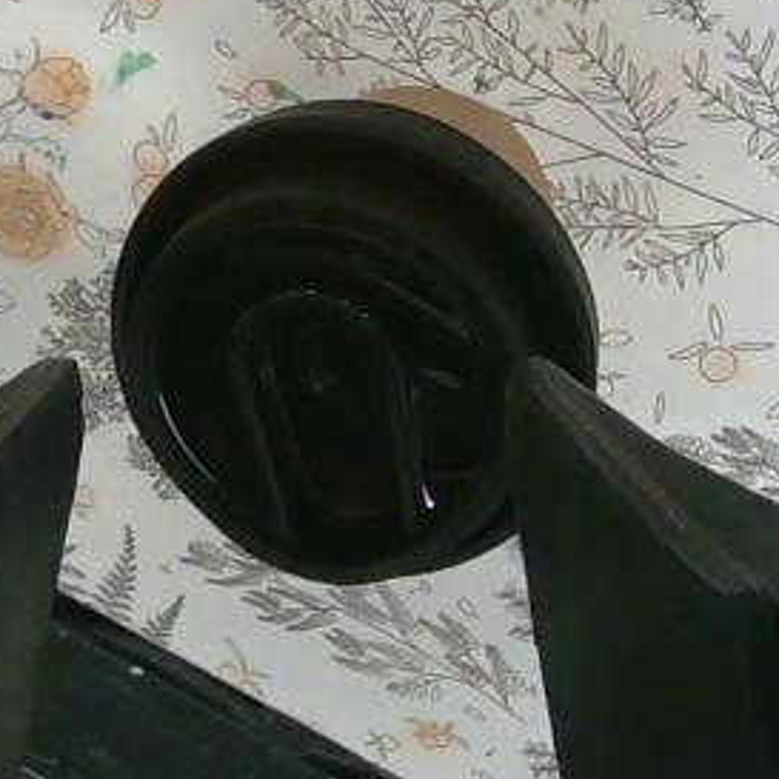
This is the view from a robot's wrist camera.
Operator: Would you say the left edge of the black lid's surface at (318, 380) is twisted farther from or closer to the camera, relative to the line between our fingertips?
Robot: Farther
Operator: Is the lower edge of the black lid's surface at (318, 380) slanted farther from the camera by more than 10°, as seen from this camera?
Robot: Yes
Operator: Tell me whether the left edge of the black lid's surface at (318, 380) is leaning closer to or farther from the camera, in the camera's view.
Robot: Farther
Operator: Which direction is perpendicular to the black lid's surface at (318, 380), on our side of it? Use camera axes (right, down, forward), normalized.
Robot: (-0.25, 0.52, -0.82)
